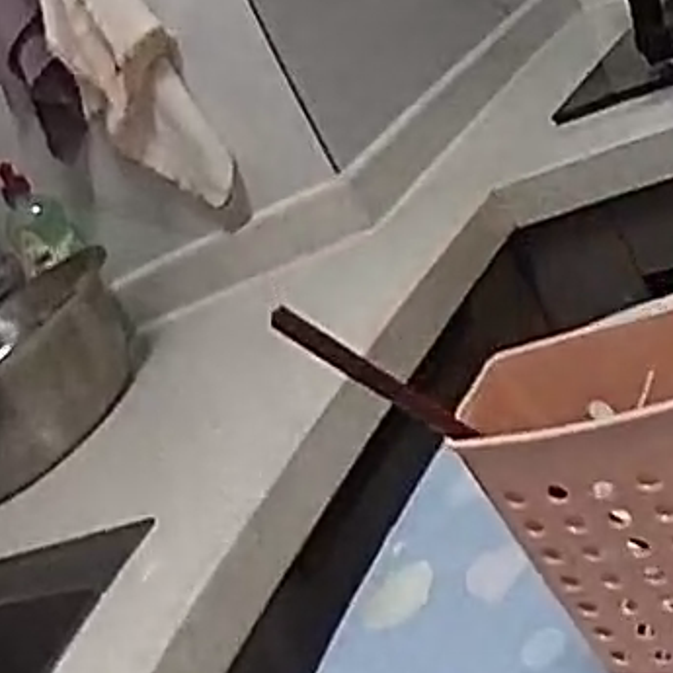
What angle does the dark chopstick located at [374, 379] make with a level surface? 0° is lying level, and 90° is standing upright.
66 degrees

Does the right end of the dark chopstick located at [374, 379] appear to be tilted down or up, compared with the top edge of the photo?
down

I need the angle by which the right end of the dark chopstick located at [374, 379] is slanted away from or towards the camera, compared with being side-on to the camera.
18 degrees away from the camera

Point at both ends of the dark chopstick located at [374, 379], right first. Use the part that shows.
[476, 442] and [273, 313]

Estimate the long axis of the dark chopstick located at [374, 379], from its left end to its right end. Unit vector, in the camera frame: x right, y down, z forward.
[0.82, 0.51, 0.27]

